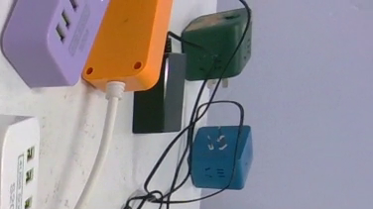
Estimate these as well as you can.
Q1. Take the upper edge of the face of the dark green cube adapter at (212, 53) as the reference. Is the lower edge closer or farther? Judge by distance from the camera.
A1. farther

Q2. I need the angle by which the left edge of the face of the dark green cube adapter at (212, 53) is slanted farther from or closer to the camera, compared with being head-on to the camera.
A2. farther from the camera by 14°

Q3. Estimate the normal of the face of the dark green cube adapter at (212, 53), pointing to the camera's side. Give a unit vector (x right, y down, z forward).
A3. [-0.28, 0.39, -0.88]

